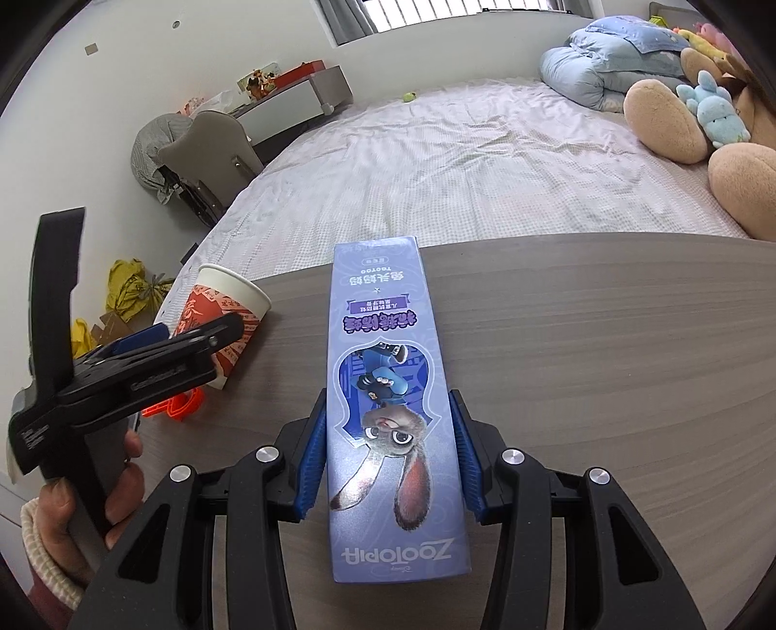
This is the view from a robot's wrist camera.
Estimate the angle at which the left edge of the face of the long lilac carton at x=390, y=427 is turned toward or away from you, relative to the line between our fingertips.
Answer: 5 degrees away from me
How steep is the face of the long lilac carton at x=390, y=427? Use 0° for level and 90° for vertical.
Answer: 13 degrees
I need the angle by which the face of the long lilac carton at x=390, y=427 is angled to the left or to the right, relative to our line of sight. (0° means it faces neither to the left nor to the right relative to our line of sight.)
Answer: 5 degrees to the left
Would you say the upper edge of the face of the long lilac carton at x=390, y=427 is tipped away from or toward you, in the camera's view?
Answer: away from me
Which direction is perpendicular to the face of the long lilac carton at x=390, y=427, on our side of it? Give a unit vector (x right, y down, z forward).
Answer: (-0.09, -0.60, -0.79)
